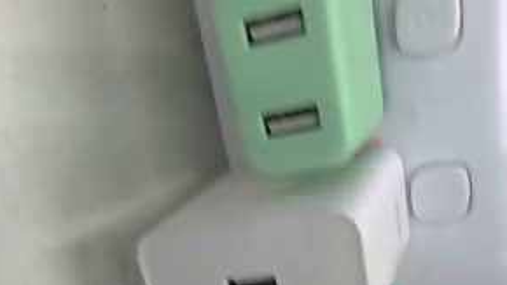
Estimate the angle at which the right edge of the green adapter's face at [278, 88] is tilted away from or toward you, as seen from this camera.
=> toward by 13 degrees
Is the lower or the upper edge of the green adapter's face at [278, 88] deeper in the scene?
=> lower
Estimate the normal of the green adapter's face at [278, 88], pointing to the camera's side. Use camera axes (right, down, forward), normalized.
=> (-0.25, 0.21, -0.95)
